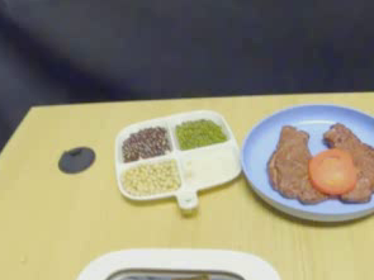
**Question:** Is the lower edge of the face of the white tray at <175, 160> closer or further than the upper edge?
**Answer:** closer

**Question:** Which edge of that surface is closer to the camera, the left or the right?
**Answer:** right

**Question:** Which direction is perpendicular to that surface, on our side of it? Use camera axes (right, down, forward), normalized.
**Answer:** [-0.13, -0.77, -0.62]

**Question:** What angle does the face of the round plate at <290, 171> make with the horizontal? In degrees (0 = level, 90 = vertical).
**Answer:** 5°

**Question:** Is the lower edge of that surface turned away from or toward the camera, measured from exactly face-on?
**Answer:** toward

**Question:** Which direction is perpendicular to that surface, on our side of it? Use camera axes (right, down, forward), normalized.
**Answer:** [-0.15, -0.74, -0.65]

